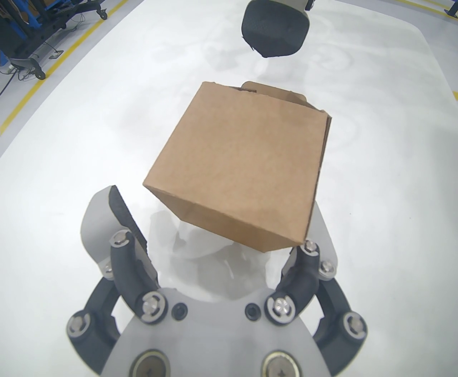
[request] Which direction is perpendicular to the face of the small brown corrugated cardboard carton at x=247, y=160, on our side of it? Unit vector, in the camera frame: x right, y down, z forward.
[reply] (-0.02, -0.39, -0.92)
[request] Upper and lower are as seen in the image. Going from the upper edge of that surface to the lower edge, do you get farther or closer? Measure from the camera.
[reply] Closer.
